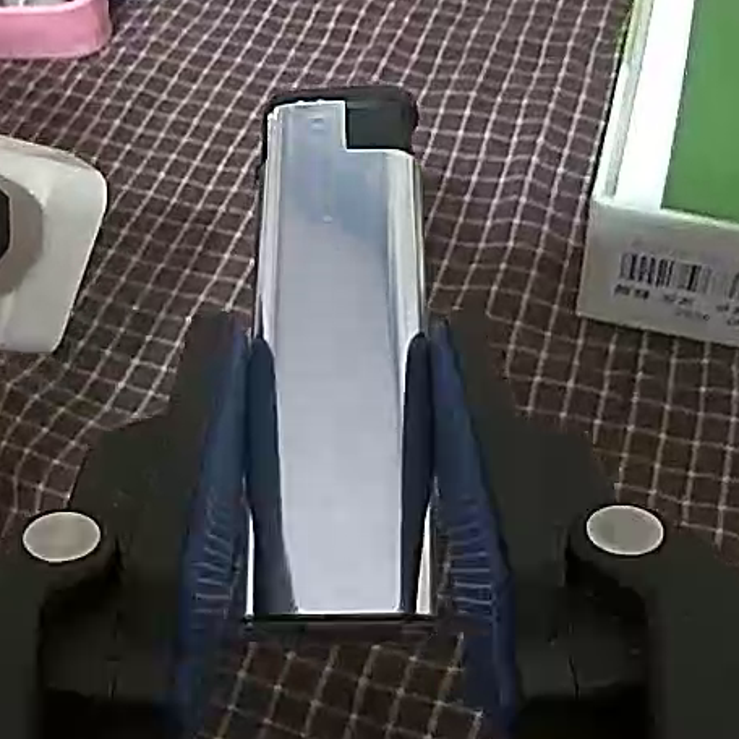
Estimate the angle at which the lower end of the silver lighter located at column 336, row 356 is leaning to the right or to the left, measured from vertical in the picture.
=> 0 degrees.
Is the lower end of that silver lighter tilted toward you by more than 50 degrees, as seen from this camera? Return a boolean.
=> False
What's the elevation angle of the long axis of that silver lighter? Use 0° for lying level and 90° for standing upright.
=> 4 degrees.
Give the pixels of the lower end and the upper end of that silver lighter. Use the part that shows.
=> column 338, row 621 and column 335, row 90
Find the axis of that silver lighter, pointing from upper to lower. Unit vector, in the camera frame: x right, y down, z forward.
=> (0.02, 0.88, -0.48)
